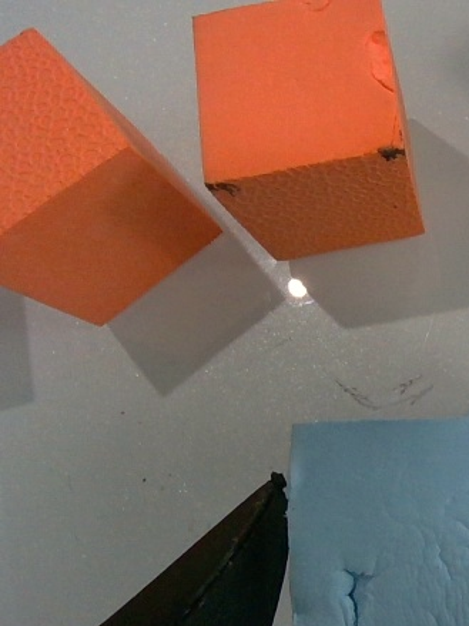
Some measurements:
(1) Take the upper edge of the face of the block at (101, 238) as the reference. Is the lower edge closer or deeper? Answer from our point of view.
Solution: Deeper
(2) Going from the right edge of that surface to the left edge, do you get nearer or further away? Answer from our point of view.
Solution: Nearer
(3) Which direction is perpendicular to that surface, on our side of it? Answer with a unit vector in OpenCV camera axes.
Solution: [0.53, 0.71, -0.46]
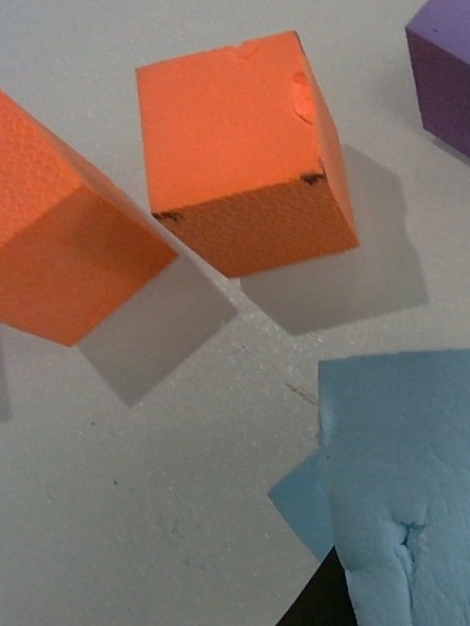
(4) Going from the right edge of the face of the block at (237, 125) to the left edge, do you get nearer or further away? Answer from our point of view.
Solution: Further away
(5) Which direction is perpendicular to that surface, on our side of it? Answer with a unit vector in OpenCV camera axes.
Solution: [-0.38, -0.32, -0.87]
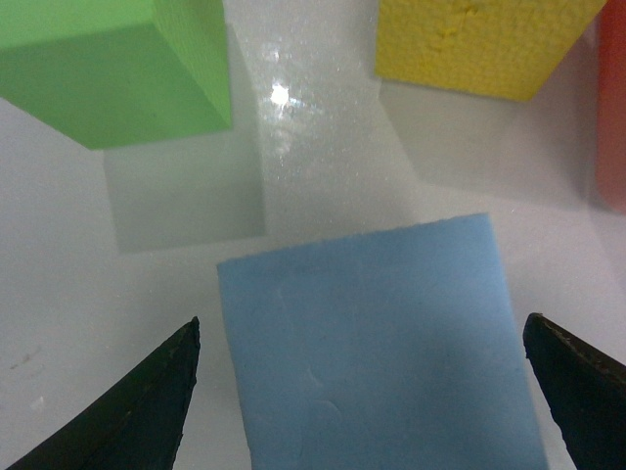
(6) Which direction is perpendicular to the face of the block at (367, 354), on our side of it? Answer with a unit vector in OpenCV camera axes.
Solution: [-0.09, -0.16, -0.98]
